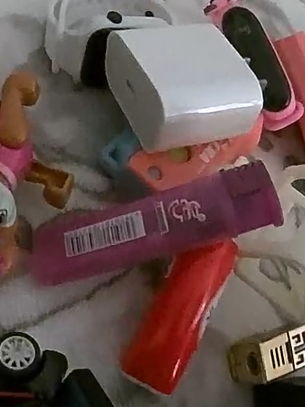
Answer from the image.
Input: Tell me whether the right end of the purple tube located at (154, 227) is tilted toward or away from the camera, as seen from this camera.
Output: Toward.
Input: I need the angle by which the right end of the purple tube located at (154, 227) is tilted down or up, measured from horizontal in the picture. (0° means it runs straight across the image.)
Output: 16 deg up.
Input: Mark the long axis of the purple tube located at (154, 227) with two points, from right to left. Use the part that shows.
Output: (276, 191) and (29, 263)
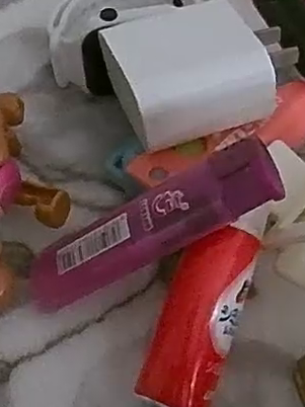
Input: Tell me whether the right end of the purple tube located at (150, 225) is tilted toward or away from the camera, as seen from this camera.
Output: Toward.
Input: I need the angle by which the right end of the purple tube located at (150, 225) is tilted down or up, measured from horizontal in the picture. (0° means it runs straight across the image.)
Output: 29 deg up.
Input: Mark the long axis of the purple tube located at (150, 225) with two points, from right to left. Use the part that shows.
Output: (272, 159) and (29, 294)
